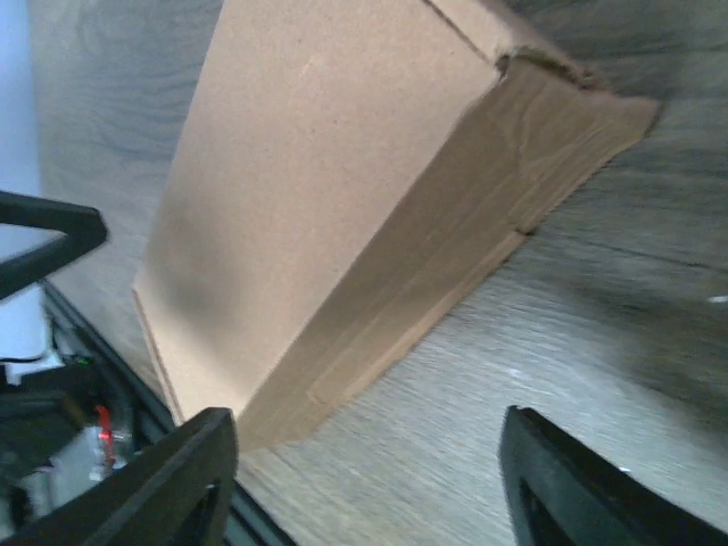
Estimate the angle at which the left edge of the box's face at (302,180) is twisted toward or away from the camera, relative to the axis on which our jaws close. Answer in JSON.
{"direction": "away", "degrees": 44}

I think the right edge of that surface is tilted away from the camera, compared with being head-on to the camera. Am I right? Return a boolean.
false

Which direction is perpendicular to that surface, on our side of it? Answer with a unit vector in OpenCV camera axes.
x=-0.70, y=0.11, z=-0.71

